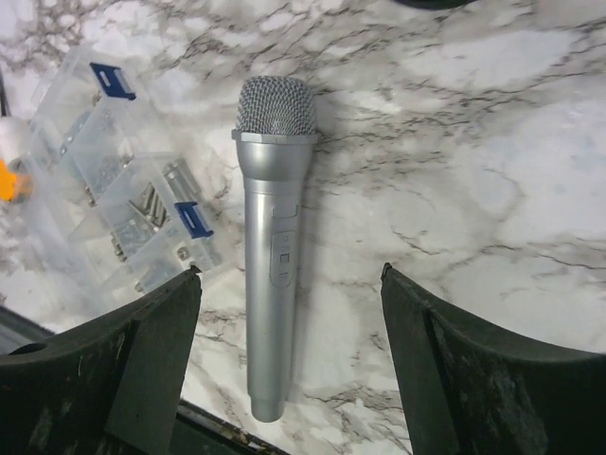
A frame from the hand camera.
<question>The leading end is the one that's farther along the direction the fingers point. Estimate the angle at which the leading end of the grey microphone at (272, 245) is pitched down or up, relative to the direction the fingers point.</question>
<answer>61° up</answer>
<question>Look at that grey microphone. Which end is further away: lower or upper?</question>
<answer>the lower end</answer>
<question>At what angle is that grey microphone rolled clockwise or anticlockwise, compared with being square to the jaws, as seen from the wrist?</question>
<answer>5° clockwise</answer>
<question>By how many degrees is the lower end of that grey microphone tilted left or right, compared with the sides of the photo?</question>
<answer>2° left</answer>
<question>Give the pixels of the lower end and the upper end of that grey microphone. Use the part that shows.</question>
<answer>(267, 421) and (278, 76)</answer>
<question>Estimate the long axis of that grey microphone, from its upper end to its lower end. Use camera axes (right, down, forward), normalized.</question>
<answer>x=-0.06, y=0.93, z=0.35</answer>
